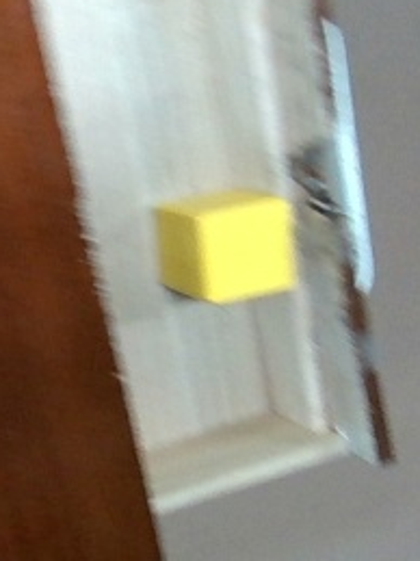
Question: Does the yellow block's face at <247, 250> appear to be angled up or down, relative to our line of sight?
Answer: down

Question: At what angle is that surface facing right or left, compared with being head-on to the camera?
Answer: right by 34 degrees

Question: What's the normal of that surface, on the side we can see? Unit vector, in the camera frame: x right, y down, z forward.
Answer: x=0.53, y=0.19, z=-0.83

